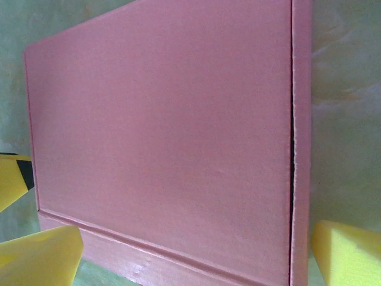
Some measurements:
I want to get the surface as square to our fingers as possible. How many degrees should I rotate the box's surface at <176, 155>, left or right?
Turn it 33 deg right
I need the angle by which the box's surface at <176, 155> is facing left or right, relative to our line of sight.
36 deg left
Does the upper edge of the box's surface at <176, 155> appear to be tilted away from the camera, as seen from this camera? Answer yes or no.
No
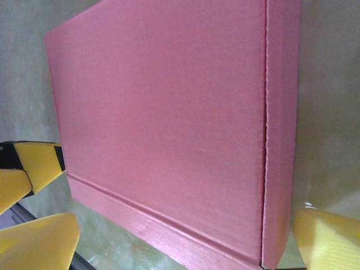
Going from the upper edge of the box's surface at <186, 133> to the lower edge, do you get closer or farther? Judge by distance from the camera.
Farther
